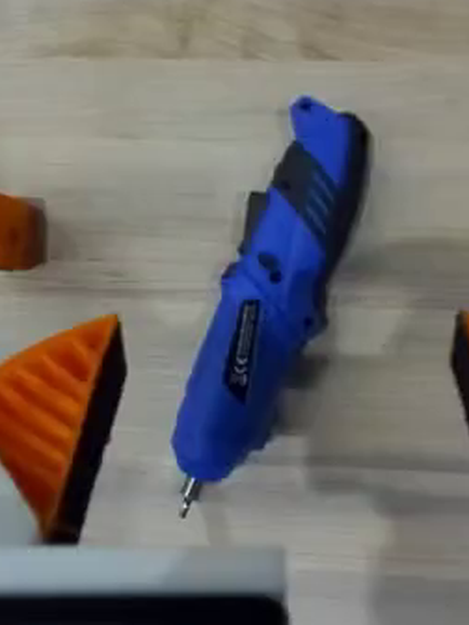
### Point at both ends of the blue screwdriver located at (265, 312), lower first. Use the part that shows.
(181, 516) and (347, 112)

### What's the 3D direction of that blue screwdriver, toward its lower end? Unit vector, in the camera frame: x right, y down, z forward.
(-0.38, 0.93, 0.00)

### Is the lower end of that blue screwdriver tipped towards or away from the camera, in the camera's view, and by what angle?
1 degree towards the camera.

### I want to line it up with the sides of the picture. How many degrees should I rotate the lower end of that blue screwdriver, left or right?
Turn it 22 degrees right.

